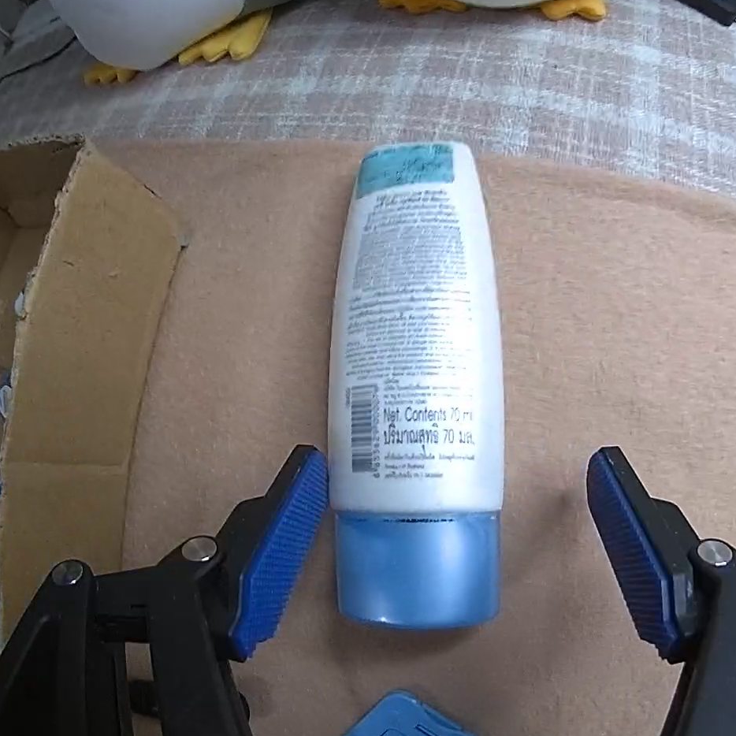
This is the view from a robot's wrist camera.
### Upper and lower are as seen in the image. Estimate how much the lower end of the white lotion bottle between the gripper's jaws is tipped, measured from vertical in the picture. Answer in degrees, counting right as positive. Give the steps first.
Ends: lower <416, 628>; upper <416, 142>
Result: 0

